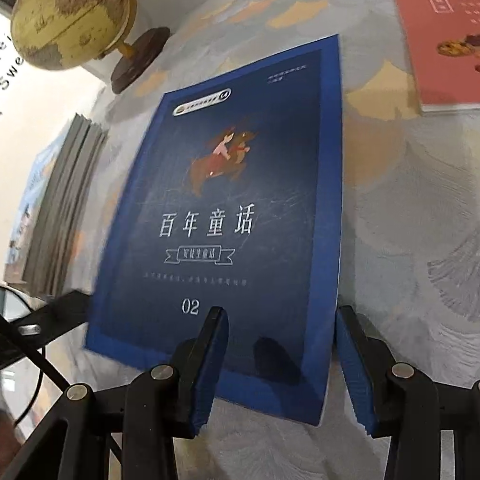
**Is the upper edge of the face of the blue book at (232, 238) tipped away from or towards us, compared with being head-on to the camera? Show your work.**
Normal (right, down, forward): [-0.54, -0.32, -0.78]
Result: Away.

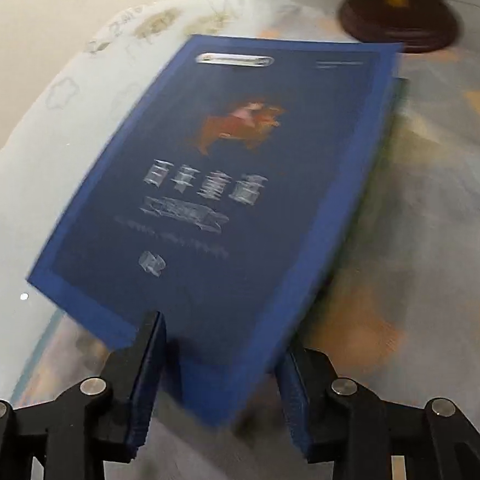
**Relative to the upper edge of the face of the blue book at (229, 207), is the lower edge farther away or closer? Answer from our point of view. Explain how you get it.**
Normal (right, down, forward): [-0.30, -0.42, -0.86]
Result: Closer.

